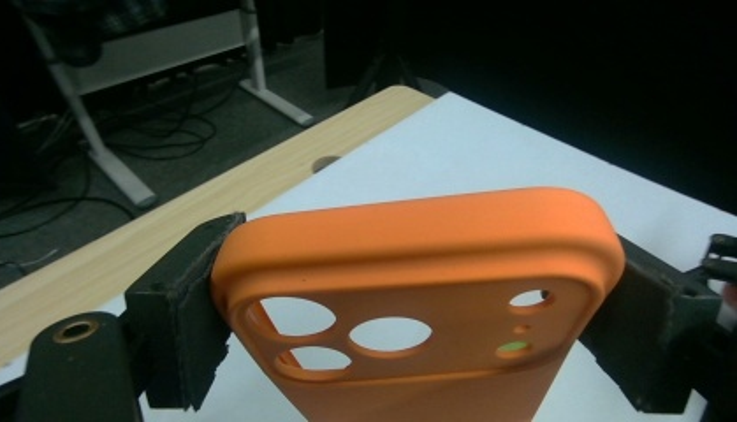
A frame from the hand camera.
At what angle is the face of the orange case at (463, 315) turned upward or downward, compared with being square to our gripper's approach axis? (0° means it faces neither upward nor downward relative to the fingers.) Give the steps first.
Normal (right, down, forward): x=-0.01, y=0.69, z=-0.73
Fingers: x=-0.01, y=-0.30, z=0.95
Result: Down by 26°.
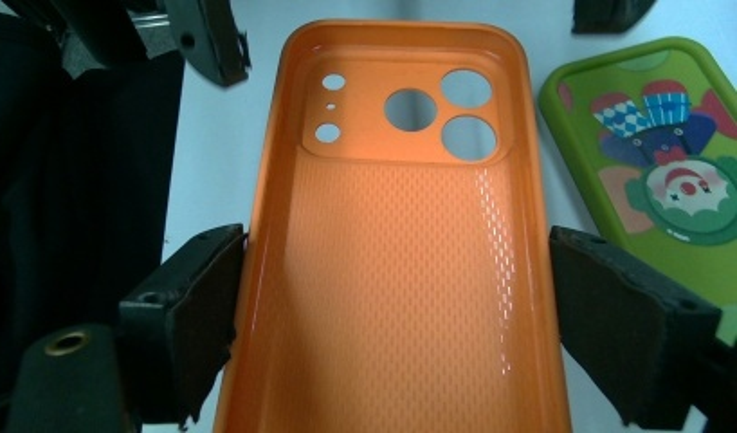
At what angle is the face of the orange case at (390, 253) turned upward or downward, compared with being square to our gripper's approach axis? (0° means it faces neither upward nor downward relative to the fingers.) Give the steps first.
Normal (right, down, forward): x=-0.01, y=-0.35, z=-0.94
Fingers: x=-0.04, y=-0.31, z=0.95
Result: Up by 38°.
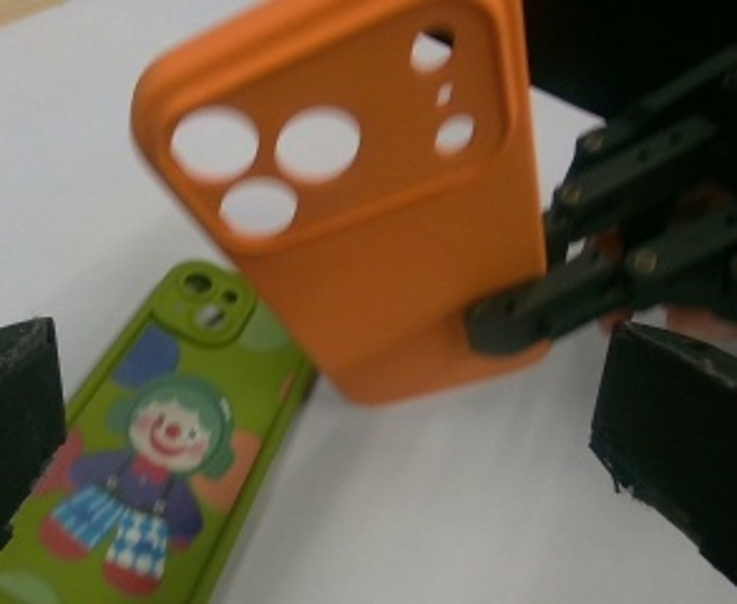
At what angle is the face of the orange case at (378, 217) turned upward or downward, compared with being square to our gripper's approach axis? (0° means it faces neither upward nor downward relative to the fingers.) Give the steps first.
Normal (right, down, forward): x=0.16, y=0.80, z=-0.58
Fingers: x=-0.15, y=-0.30, z=0.94
Result: Down by 35°.
